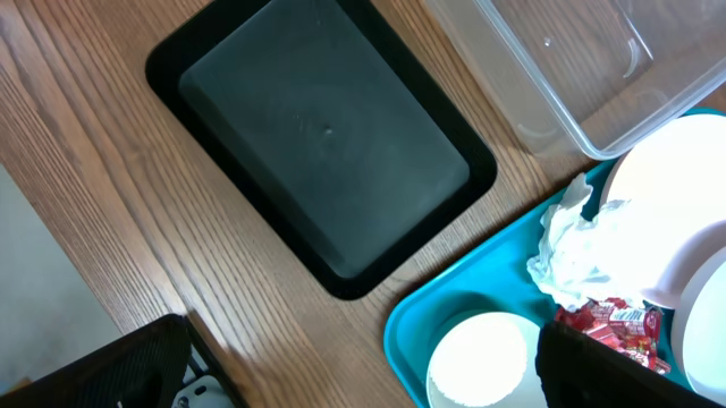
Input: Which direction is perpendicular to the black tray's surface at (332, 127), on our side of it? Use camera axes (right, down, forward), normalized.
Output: (0.05, 0.03, -1.00)
